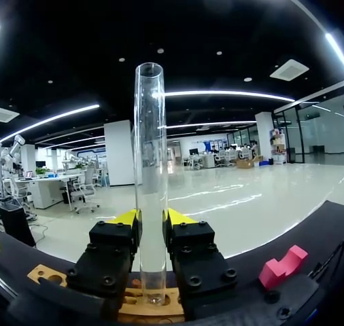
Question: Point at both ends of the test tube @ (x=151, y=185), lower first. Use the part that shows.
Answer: (x=154, y=304) and (x=150, y=62)

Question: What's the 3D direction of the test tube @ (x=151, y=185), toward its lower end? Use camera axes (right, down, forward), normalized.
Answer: [0.02, 1.00, -0.02]

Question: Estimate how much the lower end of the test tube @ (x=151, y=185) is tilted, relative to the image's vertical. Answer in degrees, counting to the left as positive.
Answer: -1

